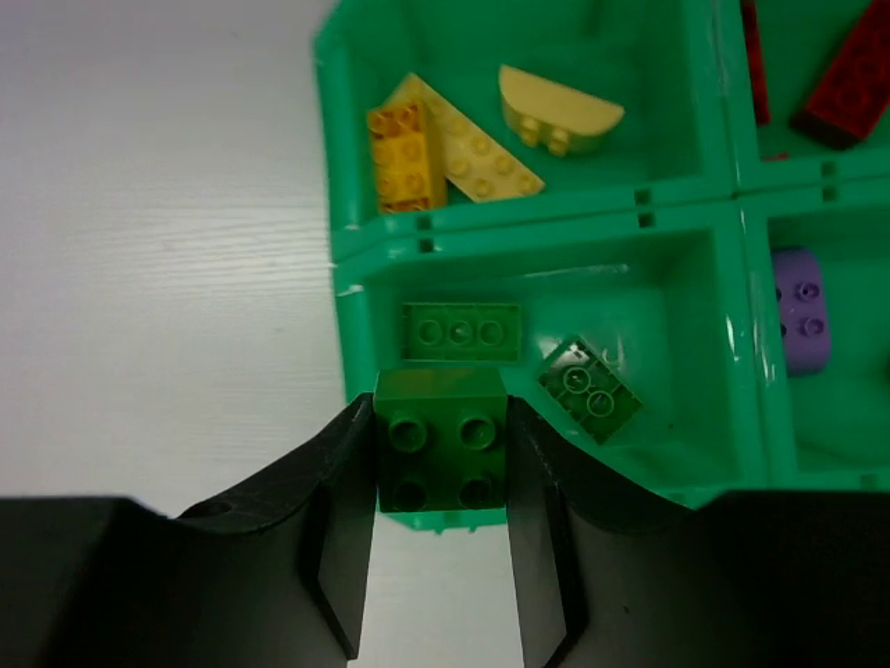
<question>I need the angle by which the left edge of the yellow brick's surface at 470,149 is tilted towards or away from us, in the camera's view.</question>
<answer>away by 4°</answer>
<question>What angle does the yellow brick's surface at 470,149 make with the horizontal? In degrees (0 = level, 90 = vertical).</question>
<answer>1°</answer>
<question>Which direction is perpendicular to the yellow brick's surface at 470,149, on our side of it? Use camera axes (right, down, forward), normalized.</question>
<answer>x=-0.10, y=-0.02, z=-0.99</answer>
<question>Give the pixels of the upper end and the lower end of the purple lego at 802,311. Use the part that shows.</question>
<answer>793,248 and 811,375</answer>
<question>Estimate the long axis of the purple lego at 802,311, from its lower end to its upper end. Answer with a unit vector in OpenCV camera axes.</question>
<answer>x=-0.13, y=-0.99, z=0.01</answer>
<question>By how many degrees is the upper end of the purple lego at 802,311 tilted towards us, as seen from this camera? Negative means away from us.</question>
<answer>2</answer>
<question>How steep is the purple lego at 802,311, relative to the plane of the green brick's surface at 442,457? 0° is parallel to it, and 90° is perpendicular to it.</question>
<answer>13°</answer>
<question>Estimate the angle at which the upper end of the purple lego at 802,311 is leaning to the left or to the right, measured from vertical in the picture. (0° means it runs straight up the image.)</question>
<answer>left by 8°</answer>
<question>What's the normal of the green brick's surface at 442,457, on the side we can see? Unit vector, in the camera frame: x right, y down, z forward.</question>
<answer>x=0.03, y=0.22, z=-0.97</answer>
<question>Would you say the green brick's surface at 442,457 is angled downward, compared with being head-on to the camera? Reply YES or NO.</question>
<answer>YES</answer>
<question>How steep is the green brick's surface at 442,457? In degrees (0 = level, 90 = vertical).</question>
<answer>16°</answer>
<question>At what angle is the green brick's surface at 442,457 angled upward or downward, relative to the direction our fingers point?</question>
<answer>up by 36°</answer>
